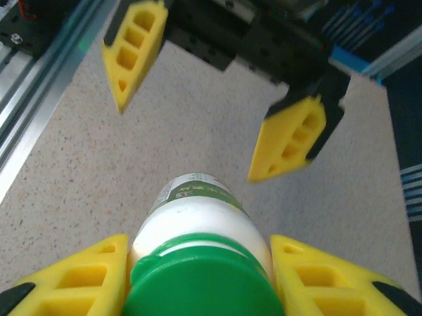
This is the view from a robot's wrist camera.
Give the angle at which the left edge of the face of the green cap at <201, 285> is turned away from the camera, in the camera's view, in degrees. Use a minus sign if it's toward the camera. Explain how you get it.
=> Normal (right, down, forward): [0.07, -0.02, -1.00]
Result: -2
